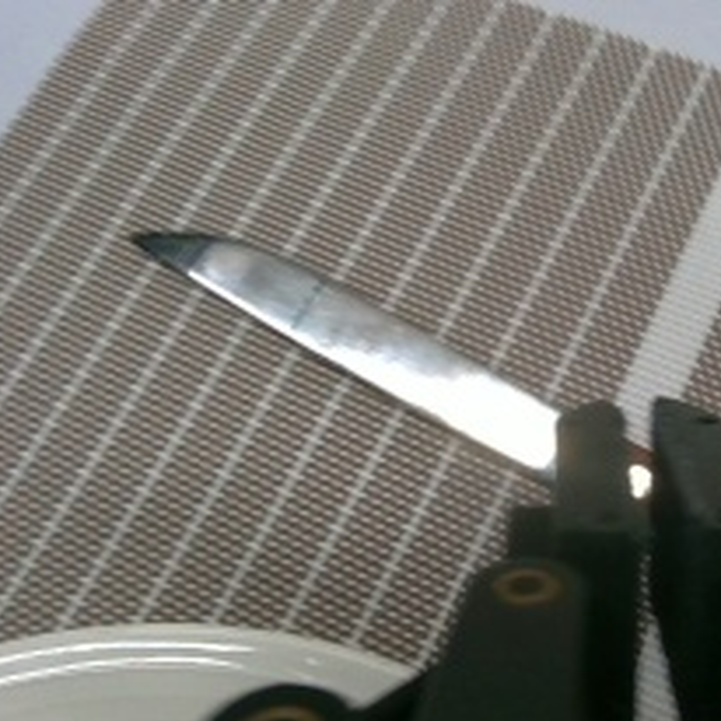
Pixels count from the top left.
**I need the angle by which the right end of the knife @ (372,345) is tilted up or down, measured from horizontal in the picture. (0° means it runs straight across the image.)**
down by 29°

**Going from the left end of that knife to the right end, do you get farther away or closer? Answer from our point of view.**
closer

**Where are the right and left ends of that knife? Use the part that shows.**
(569,455) and (145,218)

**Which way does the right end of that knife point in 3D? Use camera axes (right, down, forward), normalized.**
[0.79, 0.45, -0.41]

